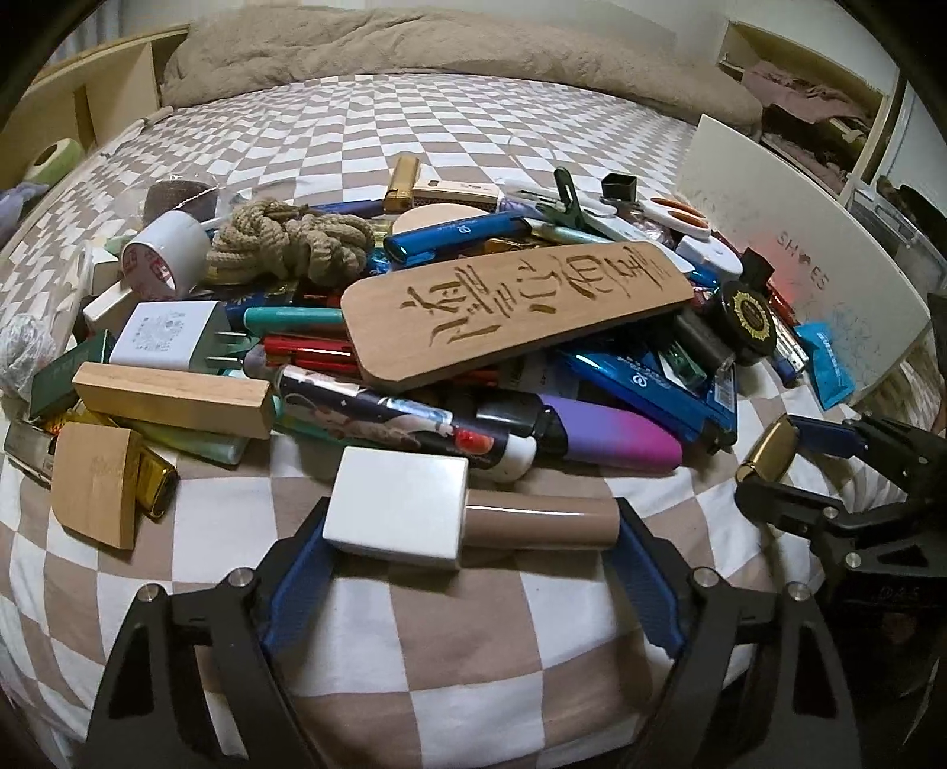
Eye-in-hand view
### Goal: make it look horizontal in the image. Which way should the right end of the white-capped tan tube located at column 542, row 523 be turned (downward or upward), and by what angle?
Turn it up by 3°.

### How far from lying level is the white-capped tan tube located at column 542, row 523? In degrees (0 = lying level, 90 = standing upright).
8°.

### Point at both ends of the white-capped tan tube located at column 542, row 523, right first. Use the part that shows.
column 620, row 525 and column 464, row 517

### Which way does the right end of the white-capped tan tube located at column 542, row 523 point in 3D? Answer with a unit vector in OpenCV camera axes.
x=0.99, y=0.08, z=-0.07

